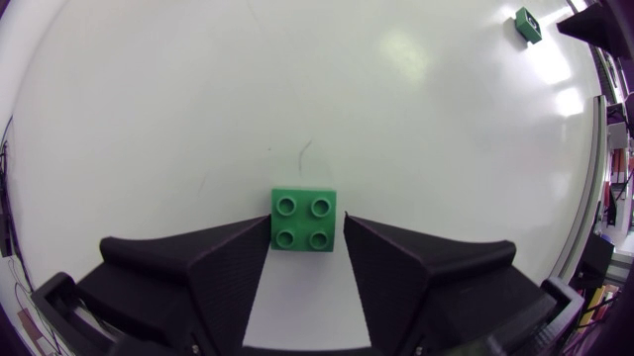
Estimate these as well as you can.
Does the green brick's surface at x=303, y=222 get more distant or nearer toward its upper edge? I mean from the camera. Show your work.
Normal (right, down, forward): [0.01, 0.10, -0.99]
Result: nearer
